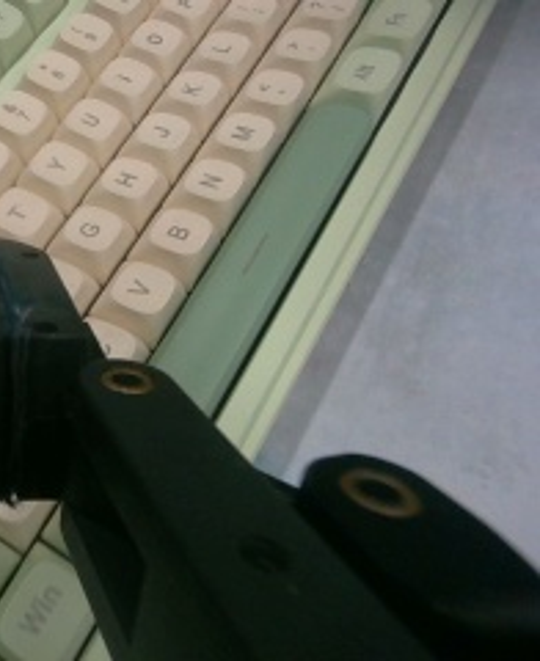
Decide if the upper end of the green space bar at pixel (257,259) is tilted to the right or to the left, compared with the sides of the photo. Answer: Right.
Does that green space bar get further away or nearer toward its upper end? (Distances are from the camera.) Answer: Further away.
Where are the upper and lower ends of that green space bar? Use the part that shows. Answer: (355,103) and (174,392)
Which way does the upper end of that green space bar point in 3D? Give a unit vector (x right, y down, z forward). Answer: x=0.40, y=-0.75, z=0.53
